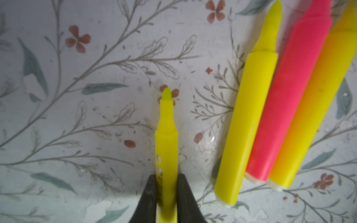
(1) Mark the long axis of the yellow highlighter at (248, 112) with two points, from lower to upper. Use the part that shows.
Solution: (223, 204) and (277, 0)
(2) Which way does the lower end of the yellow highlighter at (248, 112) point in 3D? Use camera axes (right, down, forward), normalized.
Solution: x=-0.16, y=0.97, z=0.20
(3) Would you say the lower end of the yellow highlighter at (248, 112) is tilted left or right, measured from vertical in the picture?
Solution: Left.
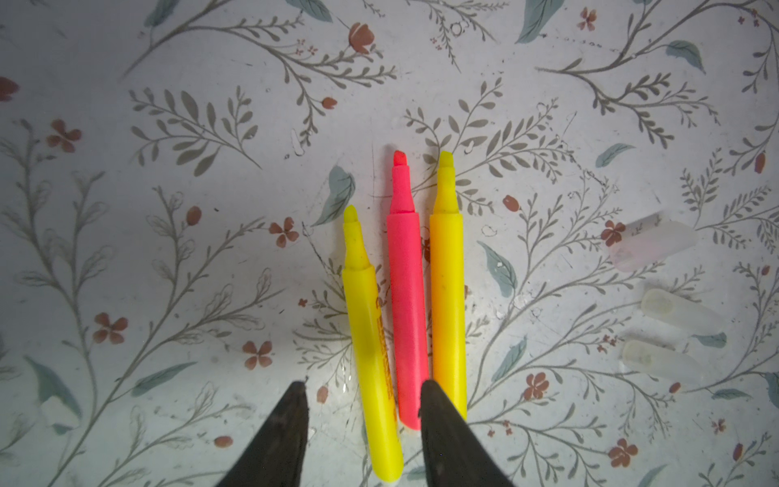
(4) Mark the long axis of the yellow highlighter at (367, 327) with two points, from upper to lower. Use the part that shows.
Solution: (348, 206) and (389, 482)
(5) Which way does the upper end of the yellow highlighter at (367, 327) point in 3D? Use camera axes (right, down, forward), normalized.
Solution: x=-0.15, y=-0.98, z=-0.11
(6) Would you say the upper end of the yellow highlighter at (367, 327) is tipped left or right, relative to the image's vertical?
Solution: Left.
